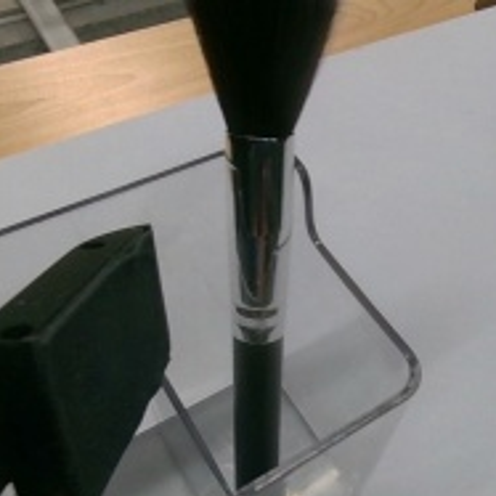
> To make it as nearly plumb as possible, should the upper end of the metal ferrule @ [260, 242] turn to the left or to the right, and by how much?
turn it 2 degrees to the left
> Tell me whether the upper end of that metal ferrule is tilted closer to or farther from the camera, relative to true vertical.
farther from the camera
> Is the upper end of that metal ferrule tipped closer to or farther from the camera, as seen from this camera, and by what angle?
25 degrees closer to the camera
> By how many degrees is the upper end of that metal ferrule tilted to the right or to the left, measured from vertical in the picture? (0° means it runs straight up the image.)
1 degree to the right
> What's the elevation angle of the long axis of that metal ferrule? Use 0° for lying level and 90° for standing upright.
65 degrees
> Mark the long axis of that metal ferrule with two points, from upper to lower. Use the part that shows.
[262, 137] and [258, 343]
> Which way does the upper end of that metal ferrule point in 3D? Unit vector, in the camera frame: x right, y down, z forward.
(0.02, -0.91, -0.42)
